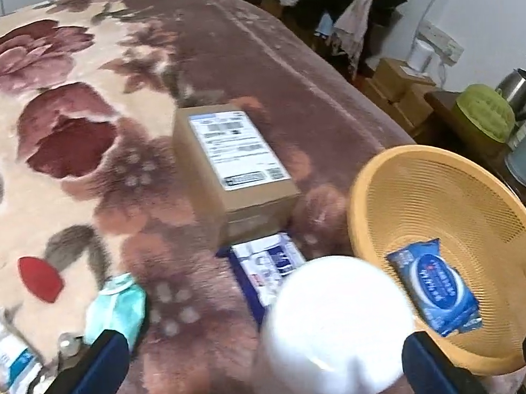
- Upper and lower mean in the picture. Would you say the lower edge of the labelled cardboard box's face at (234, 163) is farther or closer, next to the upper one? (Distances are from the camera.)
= closer
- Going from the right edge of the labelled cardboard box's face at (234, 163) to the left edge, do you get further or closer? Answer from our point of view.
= closer
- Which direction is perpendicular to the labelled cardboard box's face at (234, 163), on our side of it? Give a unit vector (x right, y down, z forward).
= x=0.22, y=-0.65, z=-0.73
